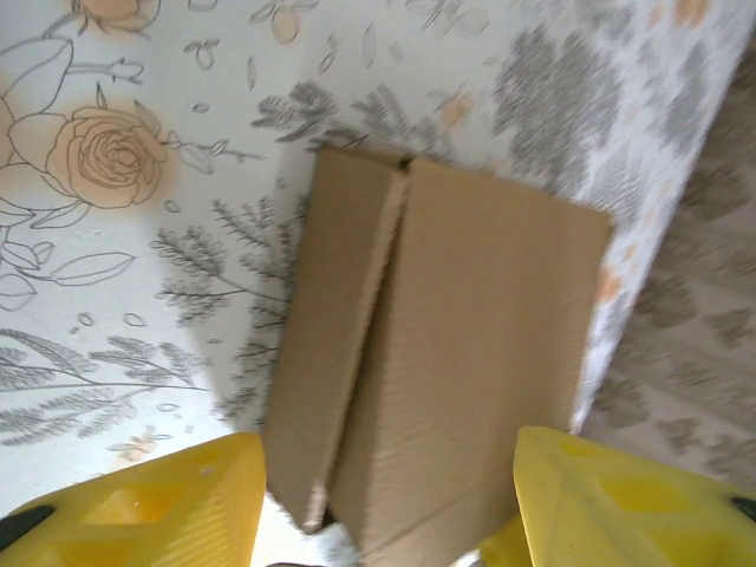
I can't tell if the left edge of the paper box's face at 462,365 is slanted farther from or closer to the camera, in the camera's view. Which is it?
Closer to the camera
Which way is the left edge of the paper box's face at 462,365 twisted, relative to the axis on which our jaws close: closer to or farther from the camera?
Closer to the camera
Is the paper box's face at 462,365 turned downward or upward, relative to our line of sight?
Downward
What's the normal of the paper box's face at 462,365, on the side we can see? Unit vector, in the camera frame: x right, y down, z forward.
[0.71, 0.19, -0.68]
